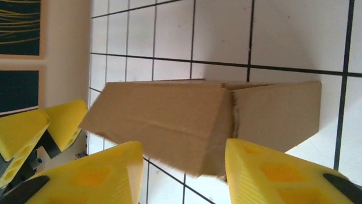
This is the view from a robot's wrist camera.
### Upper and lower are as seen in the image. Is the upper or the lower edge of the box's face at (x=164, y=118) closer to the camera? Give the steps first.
Normal (right, down, forward): x=-0.60, y=-0.46, z=-0.66
Result: The lower edge

